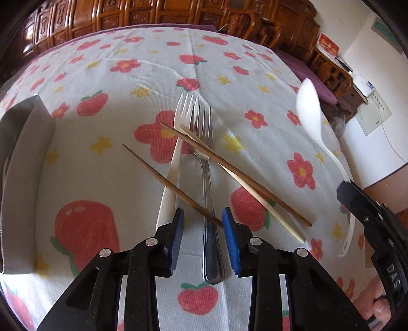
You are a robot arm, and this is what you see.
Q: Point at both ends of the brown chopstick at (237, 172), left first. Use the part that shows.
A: (160, 122) and (311, 226)
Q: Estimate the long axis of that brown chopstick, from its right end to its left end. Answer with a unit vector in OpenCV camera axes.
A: (-0.83, -0.55, 0.04)
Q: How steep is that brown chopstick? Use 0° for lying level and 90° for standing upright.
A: 2°.
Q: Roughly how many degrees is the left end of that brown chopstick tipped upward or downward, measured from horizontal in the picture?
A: Upward by 34°.
